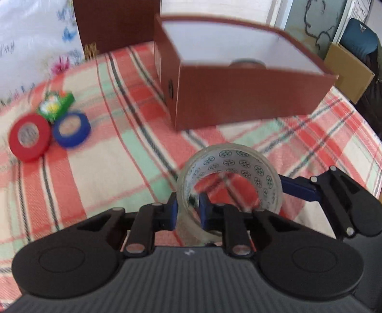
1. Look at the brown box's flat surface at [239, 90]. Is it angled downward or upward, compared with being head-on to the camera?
downward
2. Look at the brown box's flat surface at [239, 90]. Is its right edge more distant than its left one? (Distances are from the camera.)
yes
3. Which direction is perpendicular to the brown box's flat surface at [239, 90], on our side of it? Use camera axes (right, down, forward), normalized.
x=0.27, y=0.87, z=-0.42
